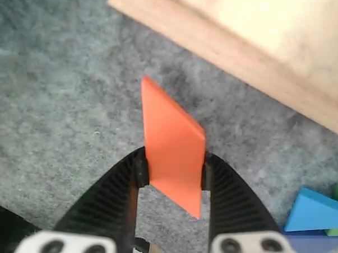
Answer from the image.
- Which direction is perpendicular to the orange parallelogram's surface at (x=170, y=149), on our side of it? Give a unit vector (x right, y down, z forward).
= x=-0.23, y=0.58, z=-0.78
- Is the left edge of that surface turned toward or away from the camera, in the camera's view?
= Away
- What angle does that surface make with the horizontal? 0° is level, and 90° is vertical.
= 8 degrees
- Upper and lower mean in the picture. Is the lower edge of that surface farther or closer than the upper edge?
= Farther
